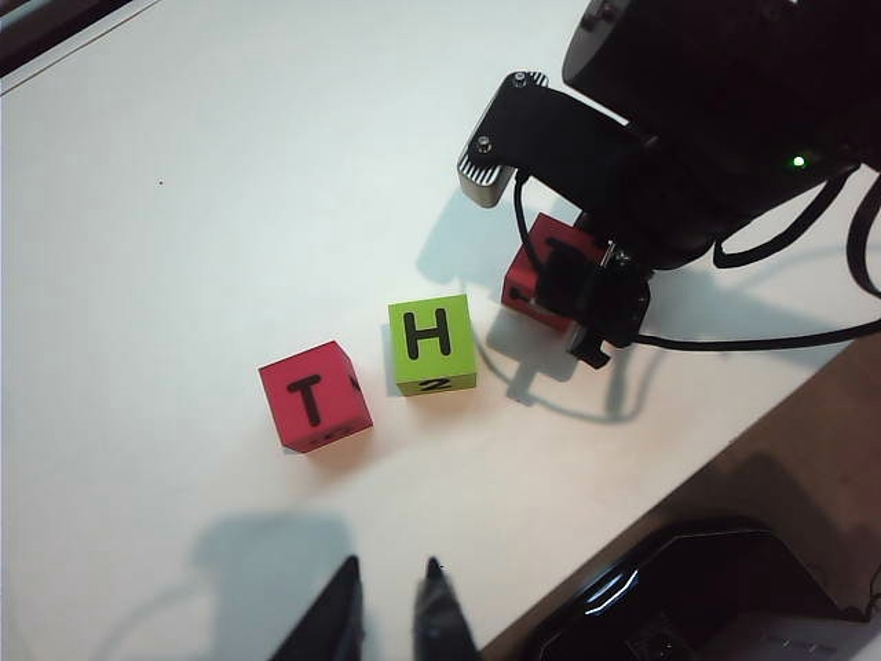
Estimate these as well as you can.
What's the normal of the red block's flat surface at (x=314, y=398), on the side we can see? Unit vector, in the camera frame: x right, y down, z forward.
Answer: (-0.04, -0.28, -0.96)
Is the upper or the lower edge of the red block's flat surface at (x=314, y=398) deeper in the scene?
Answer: Upper.
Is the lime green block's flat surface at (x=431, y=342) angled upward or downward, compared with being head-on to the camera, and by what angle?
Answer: 14° up.
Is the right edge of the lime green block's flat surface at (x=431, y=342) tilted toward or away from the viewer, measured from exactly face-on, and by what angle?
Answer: 3° toward.
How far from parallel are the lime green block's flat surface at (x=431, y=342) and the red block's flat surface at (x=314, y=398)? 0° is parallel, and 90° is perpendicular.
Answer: 1°.
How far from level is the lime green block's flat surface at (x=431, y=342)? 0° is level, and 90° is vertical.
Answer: 1°.
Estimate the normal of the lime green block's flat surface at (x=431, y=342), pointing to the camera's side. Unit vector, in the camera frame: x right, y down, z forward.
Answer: (-0.04, -0.27, -0.96)
